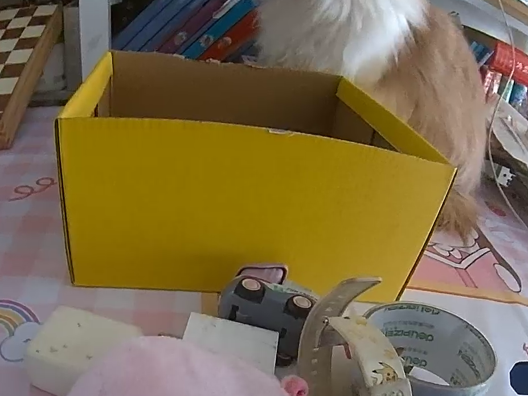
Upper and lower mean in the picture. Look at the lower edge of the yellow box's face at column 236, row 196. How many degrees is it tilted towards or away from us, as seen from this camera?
Away from us by 31°

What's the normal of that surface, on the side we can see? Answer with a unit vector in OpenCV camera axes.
[0.17, 0.51, -0.84]

